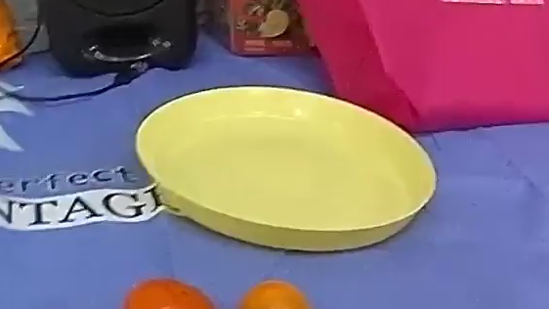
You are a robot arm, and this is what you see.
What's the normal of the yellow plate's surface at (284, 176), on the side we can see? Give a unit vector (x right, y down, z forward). [0.10, -0.89, -0.44]
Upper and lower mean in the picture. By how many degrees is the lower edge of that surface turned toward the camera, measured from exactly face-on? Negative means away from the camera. 62
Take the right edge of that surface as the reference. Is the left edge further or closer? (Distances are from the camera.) Closer
